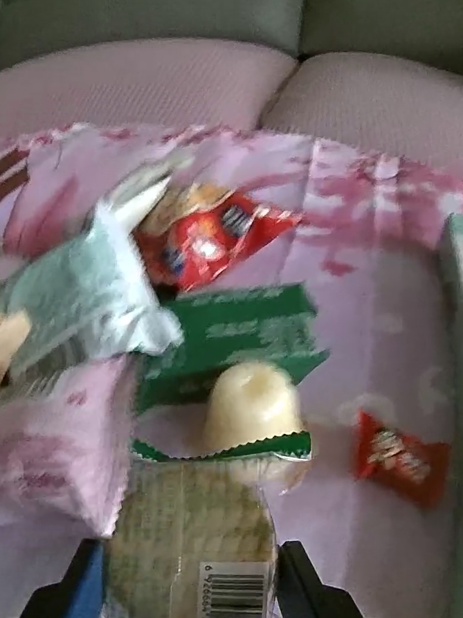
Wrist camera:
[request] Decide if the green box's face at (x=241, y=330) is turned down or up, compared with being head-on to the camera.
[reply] up
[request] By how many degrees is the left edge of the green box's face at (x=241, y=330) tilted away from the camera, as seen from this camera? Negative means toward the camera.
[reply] 4
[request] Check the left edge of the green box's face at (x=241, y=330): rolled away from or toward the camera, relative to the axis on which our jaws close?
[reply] away
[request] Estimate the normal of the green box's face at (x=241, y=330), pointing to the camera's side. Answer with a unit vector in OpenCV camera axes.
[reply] [-0.08, -0.67, -0.74]
